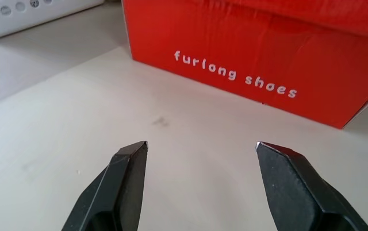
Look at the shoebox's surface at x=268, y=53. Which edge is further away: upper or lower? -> lower
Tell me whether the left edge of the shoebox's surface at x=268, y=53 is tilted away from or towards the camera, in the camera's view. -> away
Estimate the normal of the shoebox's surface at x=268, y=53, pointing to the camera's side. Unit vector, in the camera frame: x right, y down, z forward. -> (-0.41, 0.66, -0.63)
